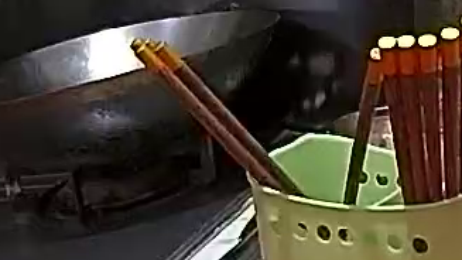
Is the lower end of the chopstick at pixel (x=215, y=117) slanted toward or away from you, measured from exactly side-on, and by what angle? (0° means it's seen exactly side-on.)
Away from me by 21 degrees.

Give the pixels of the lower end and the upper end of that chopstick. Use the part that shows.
(x=292, y=200) and (x=140, y=34)

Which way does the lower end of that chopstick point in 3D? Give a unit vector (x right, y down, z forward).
[0.63, 0.68, 0.37]

